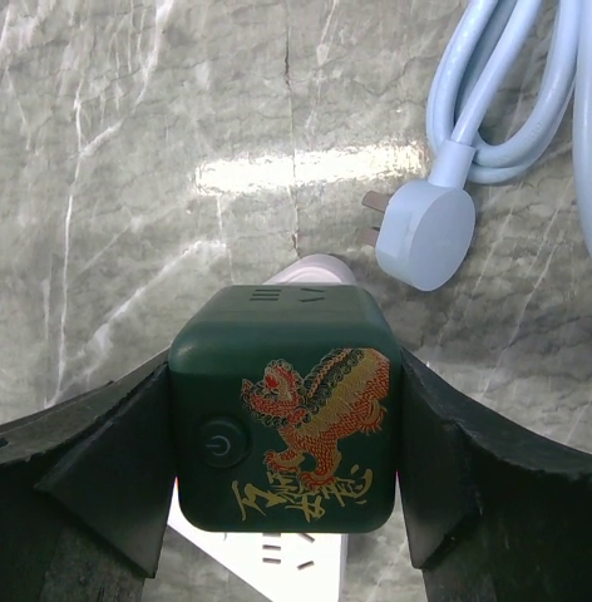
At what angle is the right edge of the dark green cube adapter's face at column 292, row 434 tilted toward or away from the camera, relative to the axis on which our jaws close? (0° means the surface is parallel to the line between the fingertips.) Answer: Toward the camera by 1 degree
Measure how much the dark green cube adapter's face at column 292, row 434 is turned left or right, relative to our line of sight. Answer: Left by 3 degrees
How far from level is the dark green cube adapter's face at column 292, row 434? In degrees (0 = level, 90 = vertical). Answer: 19 degrees
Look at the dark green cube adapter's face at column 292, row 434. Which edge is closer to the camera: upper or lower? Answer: The upper edge
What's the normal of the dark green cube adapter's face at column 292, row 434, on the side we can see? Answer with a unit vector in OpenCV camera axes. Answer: (-0.04, 0.16, -0.99)
